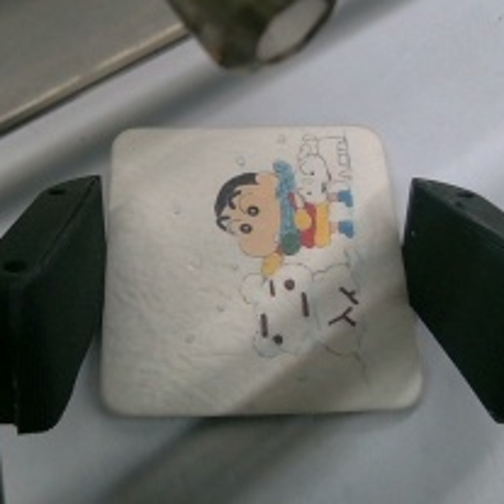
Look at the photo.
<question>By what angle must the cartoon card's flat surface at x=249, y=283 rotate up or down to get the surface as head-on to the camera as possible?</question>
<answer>turn it 12 deg down</answer>
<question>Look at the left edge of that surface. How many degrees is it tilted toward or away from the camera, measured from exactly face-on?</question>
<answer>3 deg toward</answer>
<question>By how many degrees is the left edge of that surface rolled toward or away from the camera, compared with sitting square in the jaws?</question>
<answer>1 deg toward</answer>
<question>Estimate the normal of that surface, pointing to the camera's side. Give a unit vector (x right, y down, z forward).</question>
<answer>[0.06, -0.27, -0.96]</answer>
